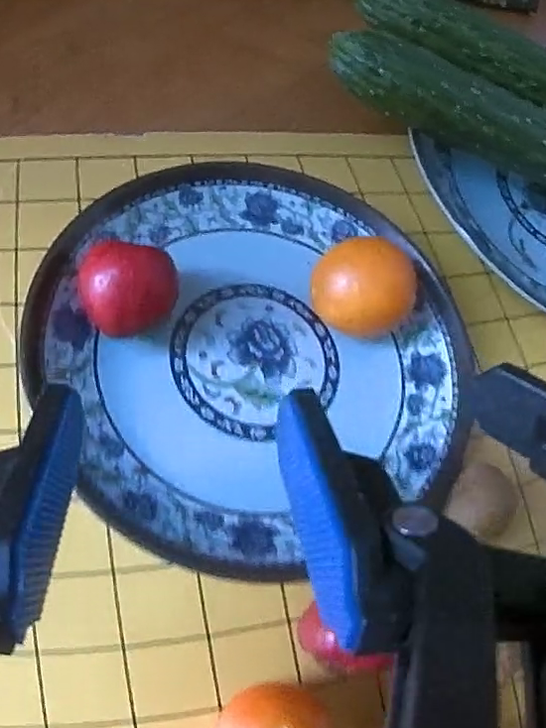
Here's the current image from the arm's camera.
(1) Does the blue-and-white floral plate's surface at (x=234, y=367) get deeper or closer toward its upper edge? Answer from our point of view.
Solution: Deeper.
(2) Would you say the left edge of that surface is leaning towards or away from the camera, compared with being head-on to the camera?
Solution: Towards.
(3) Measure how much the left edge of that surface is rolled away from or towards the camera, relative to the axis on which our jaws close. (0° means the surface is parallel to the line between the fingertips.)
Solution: 6 degrees towards.
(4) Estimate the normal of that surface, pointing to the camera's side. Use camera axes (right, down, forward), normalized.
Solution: x=0.25, y=-0.43, z=-0.87
